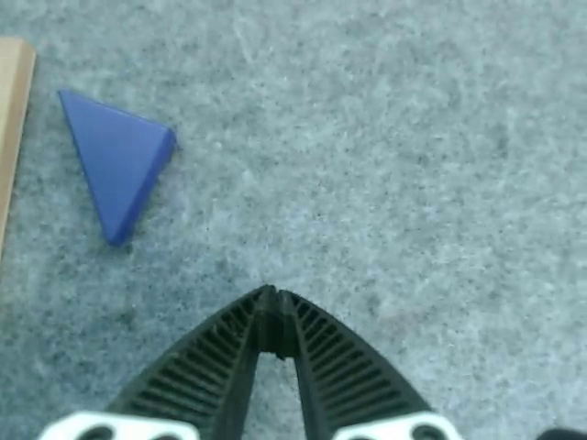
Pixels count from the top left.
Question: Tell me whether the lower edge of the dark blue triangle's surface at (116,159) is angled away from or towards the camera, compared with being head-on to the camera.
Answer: towards

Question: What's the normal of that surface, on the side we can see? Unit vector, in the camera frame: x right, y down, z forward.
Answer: x=-0.06, y=-0.24, z=-0.97

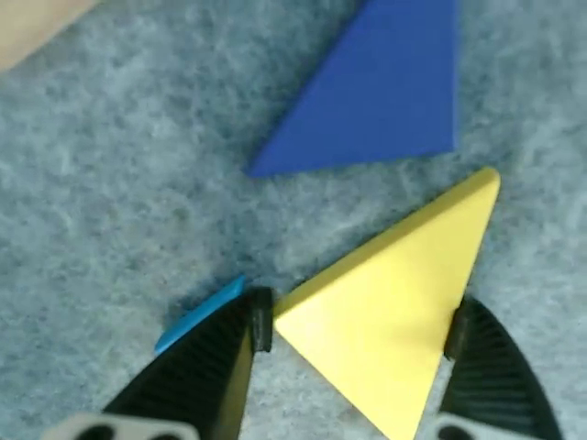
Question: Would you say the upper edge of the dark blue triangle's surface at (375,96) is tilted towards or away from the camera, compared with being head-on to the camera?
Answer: towards

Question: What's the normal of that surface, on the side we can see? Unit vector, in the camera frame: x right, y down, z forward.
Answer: x=-0.10, y=0.43, z=-0.90

